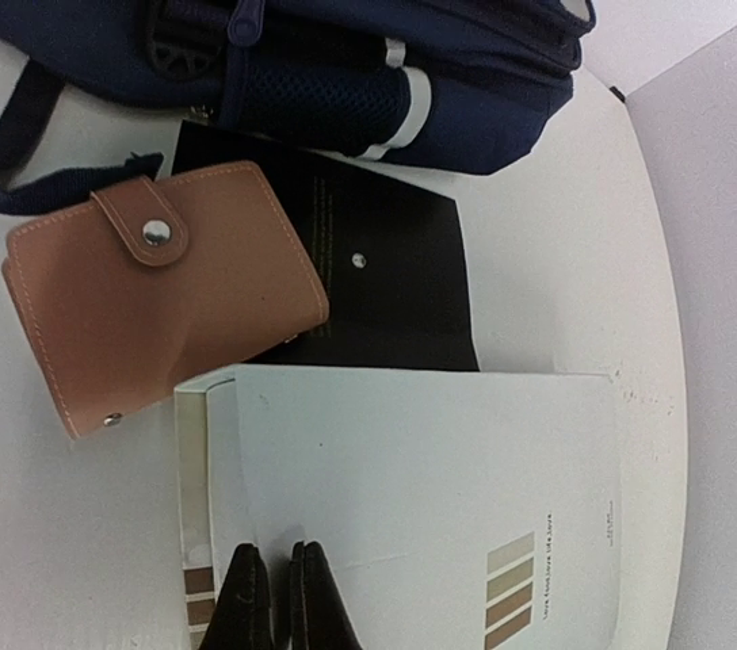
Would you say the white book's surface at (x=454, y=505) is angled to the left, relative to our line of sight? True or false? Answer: False.
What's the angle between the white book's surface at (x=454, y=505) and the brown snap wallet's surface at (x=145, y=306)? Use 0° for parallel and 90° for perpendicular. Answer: 9 degrees.
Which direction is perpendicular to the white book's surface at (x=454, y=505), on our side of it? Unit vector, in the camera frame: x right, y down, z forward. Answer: (0.61, -0.26, -0.75)
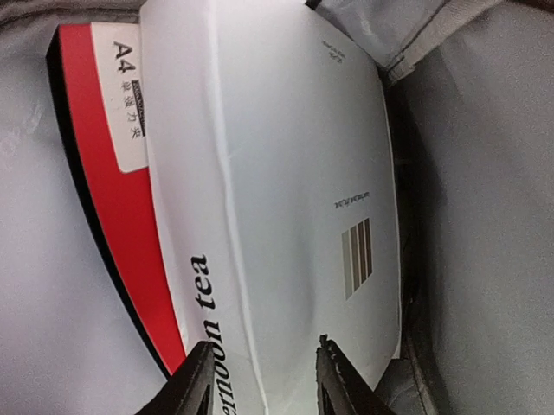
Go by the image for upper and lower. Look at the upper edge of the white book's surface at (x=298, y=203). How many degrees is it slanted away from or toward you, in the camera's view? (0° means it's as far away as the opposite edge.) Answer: 2 degrees away from me.
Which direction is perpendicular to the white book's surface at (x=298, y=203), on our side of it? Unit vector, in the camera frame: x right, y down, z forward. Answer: (0.79, -0.01, -0.61)
